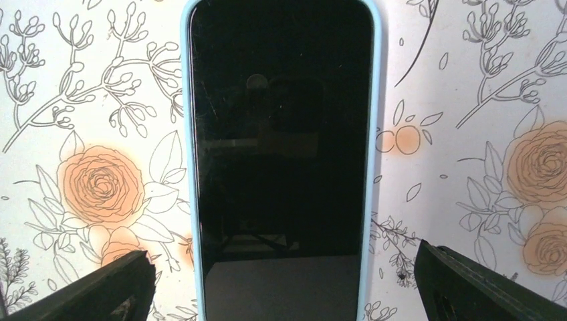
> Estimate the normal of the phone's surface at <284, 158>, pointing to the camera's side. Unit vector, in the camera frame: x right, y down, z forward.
(0.01, 0.19, -0.98)
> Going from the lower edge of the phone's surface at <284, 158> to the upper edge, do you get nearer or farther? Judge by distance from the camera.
nearer
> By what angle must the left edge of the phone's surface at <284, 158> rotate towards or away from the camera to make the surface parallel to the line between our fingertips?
turn it away from the camera by 3 deg
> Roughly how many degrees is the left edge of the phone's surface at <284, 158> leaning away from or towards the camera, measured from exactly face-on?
towards the camera by 1 deg
